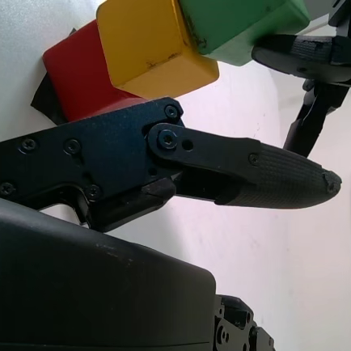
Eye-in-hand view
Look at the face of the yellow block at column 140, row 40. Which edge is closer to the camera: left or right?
Right.
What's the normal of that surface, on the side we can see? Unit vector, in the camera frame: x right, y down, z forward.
(-0.46, 0.01, -0.89)
